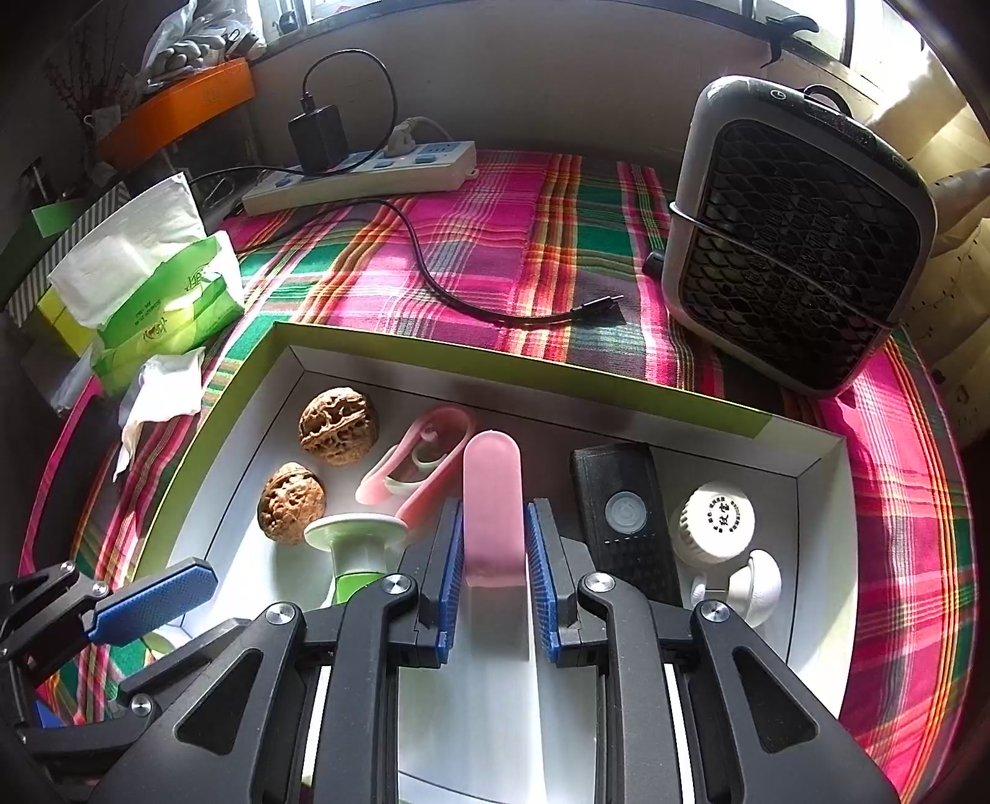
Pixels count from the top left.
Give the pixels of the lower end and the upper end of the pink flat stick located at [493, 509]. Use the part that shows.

[495, 587] and [491, 431]

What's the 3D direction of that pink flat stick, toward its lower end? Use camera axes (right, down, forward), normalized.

[0.03, 0.90, -0.43]

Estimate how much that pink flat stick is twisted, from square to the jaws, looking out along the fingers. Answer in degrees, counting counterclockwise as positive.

2

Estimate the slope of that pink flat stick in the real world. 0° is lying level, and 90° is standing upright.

10 degrees

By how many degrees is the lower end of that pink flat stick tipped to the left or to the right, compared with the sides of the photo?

2 degrees right

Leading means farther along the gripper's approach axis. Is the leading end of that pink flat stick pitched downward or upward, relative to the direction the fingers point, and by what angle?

52 degrees up

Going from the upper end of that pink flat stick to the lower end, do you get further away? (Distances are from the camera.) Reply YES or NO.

NO

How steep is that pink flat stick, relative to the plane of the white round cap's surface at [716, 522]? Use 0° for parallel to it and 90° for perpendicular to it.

9 degrees

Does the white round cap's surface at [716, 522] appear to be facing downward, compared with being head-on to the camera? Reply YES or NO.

NO

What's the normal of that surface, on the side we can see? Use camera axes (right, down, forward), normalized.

[-0.09, -0.56, -0.82]

